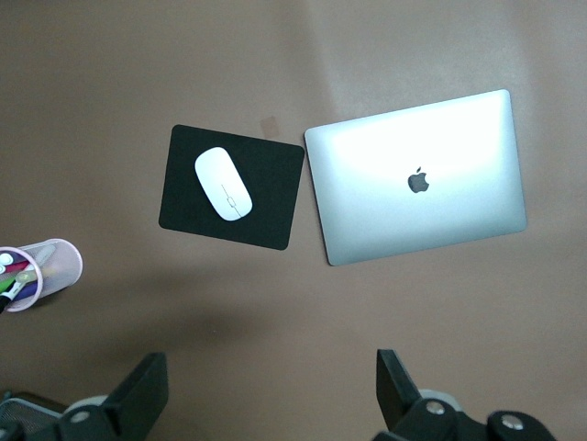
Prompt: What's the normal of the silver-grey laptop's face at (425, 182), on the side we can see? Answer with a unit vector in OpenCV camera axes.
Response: x=-0.04, y=0.09, z=-0.99

